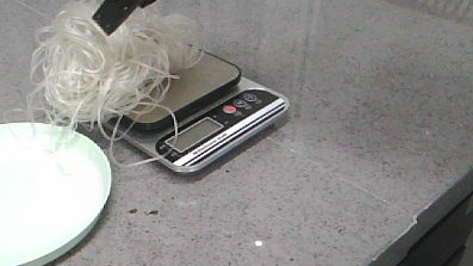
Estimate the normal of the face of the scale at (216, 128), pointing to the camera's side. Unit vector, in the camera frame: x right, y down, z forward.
[0.07, -0.80, -0.60]
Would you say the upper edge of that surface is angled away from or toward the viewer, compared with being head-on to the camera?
away
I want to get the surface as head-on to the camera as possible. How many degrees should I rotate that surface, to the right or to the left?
turn it 4° left
